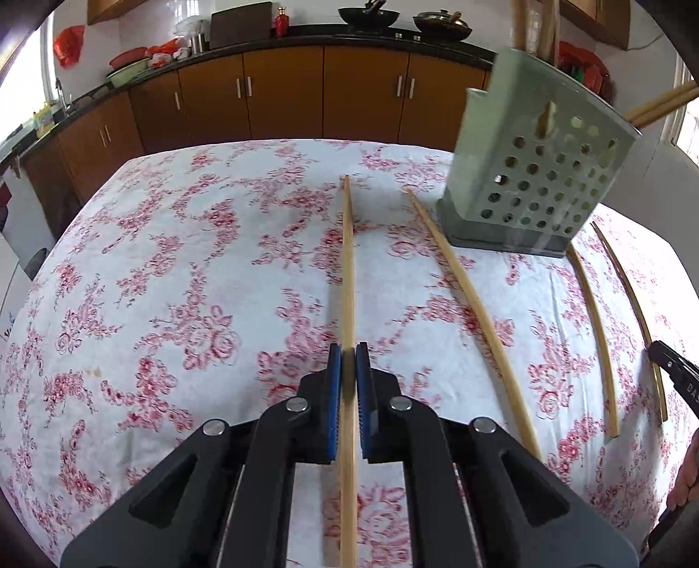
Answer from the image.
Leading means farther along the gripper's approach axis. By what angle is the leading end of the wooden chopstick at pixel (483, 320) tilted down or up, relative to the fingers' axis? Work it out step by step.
Ends: upper (406, 186); lower (536, 462)
Axis, lower to upper (right, down, forward): [-0.22, -0.79, 0.57]
Fingers: [-0.01, -0.26, 0.96]
Result: up by 39°
